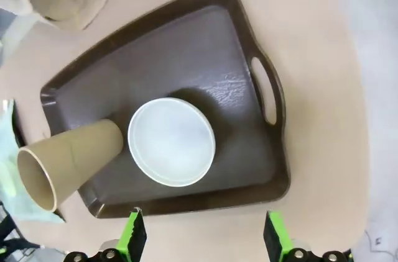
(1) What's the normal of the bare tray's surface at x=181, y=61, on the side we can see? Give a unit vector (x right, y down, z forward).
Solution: [-0.29, 0.29, -0.91]
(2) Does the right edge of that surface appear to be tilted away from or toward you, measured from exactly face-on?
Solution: Toward
